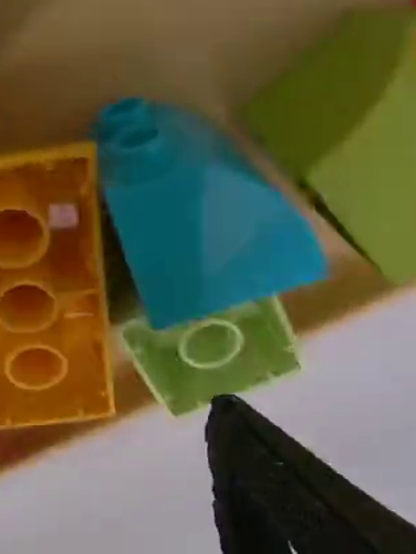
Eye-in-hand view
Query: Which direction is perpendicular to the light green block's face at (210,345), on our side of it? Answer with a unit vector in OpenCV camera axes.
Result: x=0.30, y=0.50, z=-0.81
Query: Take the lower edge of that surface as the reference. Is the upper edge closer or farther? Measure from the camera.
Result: closer
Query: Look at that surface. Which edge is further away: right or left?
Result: right
